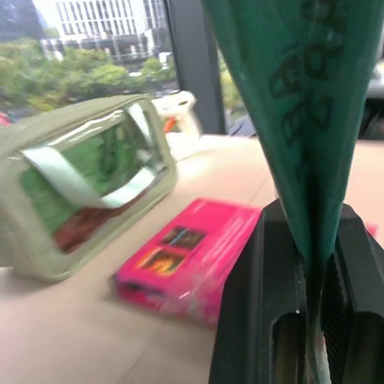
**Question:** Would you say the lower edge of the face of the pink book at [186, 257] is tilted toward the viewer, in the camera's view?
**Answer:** yes

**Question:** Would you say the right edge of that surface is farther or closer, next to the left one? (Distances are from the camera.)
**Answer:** closer

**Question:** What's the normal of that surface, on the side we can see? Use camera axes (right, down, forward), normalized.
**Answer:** (-0.23, -0.84, -0.48)

